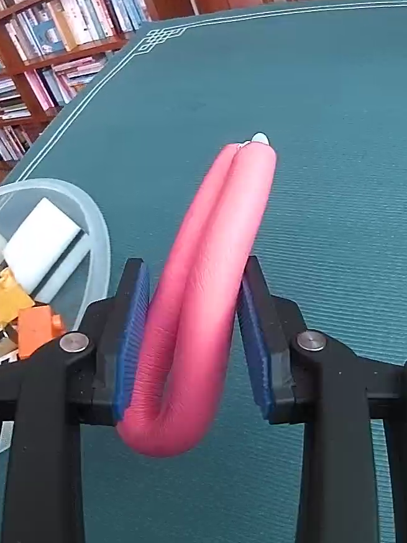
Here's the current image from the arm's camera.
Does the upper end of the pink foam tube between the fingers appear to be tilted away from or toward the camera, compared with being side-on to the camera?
Away from the camera.
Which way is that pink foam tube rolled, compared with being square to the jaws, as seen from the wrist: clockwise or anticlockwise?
Clockwise.
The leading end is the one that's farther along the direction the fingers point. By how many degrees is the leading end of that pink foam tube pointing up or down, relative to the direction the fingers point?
46 degrees up.
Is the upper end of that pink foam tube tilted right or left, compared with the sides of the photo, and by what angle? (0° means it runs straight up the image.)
18 degrees right.
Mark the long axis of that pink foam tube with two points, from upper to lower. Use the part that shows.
(249, 138) and (148, 455)
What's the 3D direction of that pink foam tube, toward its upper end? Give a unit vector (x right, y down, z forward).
x=0.29, y=-0.93, z=0.24
